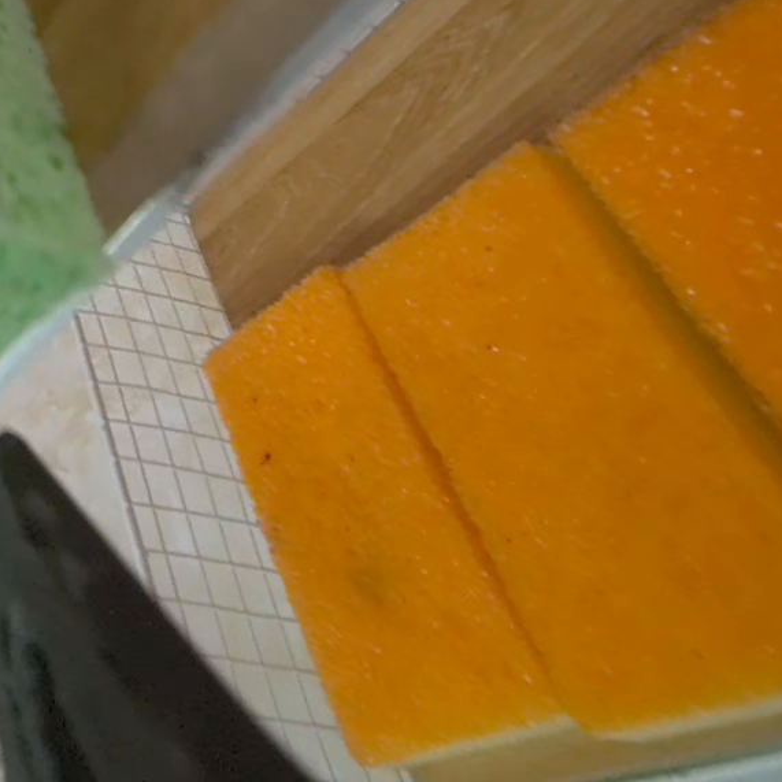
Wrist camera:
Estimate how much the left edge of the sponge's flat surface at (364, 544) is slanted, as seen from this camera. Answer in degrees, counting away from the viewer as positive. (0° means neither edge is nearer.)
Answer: 42
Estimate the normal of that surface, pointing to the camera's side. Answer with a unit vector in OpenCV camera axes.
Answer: (-0.65, -0.04, -0.76)
